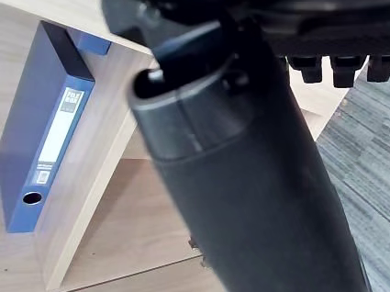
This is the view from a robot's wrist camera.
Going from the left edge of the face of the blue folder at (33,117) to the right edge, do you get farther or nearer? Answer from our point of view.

Nearer

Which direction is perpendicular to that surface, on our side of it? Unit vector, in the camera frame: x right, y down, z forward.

x=-0.79, y=-0.05, z=-0.61

